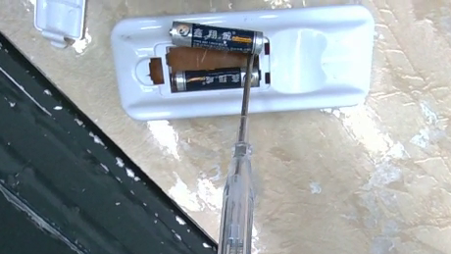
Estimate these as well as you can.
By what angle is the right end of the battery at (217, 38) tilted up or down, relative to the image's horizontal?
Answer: Down by 6°
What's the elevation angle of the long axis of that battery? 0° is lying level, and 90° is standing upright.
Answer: 3°
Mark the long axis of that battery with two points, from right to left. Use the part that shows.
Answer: (263, 43) and (170, 33)
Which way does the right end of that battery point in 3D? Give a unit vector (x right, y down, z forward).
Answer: x=1.00, y=0.08, z=0.02
